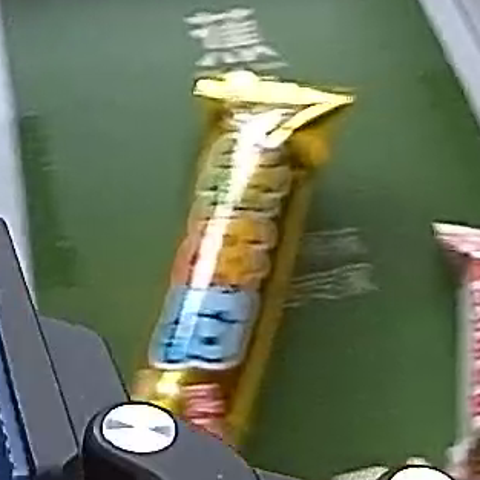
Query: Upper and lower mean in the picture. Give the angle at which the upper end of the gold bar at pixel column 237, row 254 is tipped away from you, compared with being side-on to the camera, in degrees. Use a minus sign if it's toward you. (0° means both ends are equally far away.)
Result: 35
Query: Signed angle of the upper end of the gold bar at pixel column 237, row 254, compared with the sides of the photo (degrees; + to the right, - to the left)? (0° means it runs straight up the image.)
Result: 14
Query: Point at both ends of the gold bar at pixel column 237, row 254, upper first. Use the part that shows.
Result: column 276, row 77 and column 188, row 429
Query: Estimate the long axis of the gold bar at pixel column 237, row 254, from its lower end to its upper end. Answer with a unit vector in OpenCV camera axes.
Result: x=0.19, y=-0.80, z=0.56
